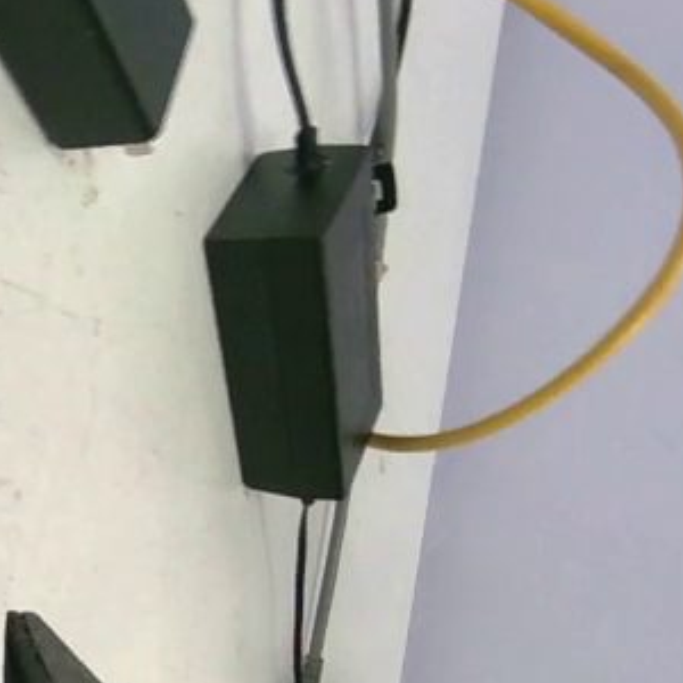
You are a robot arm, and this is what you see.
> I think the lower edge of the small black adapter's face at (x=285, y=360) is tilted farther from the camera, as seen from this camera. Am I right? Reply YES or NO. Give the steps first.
Normal (right, down, forward): x=-0.25, y=0.56, z=-0.79
Result: YES
